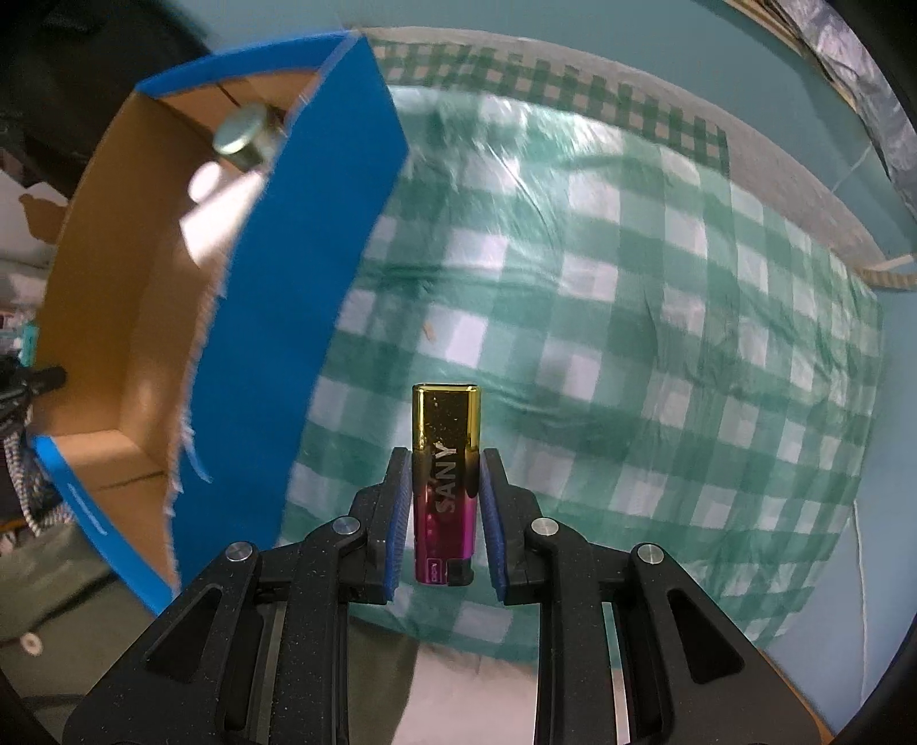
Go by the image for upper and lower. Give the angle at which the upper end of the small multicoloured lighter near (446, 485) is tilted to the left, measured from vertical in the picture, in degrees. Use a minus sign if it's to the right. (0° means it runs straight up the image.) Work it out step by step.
Ends: upper (449, 384); lower (442, 585)
Result: -2
